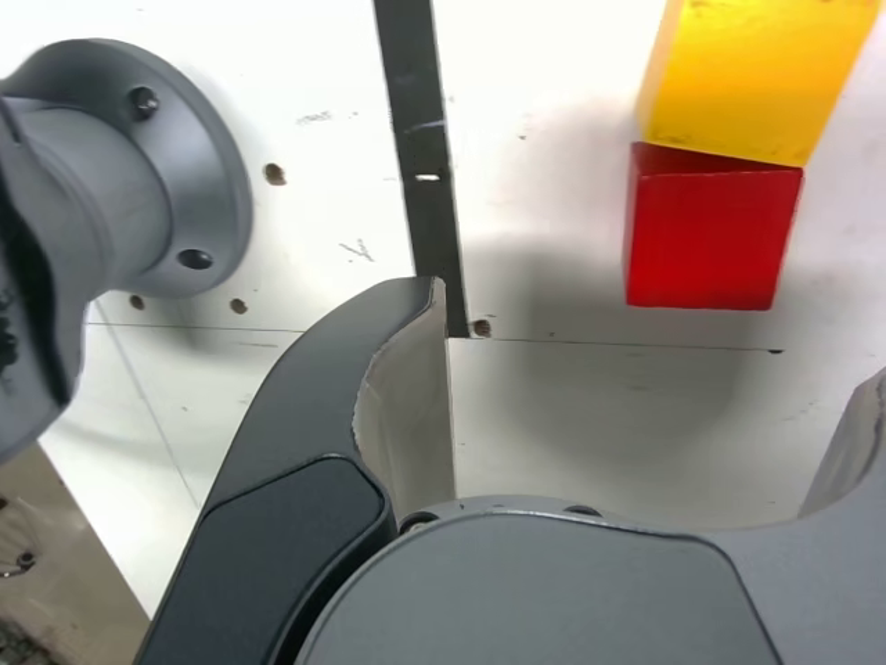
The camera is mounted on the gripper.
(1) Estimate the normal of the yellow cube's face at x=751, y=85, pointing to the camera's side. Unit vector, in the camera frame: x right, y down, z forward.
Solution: [-0.23, 0.50, -0.83]
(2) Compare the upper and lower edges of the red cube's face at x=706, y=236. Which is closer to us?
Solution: Upper
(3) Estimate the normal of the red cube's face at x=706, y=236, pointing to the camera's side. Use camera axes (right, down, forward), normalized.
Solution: [-0.20, 0.52, -0.83]
